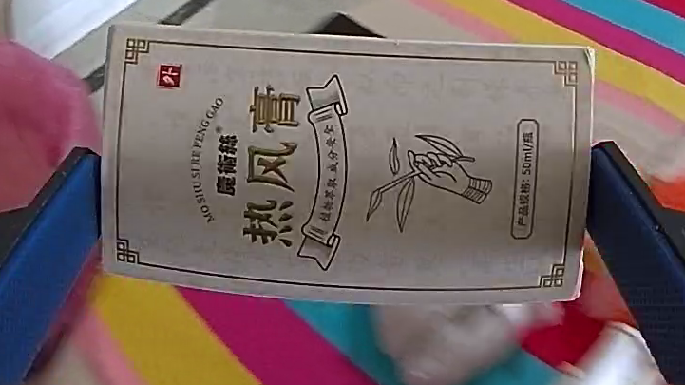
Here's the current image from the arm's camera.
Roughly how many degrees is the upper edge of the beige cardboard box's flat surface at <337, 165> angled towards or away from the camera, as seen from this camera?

5° towards.

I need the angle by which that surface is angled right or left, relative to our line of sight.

3° left.

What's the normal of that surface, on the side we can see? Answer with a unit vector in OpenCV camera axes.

(-0.04, 0.13, -0.99)

